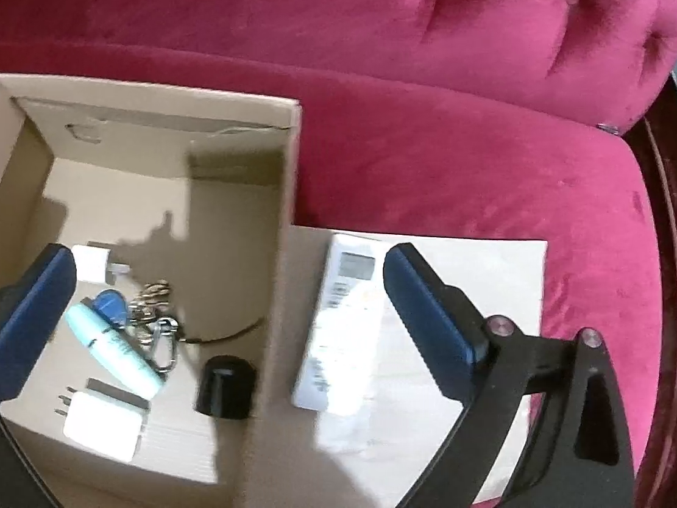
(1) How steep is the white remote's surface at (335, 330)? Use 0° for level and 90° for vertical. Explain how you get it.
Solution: Normal (right, down, forward): (0.17, -0.31, -0.94)
Up: (0.24, -0.24, -0.94)
Result: 6°
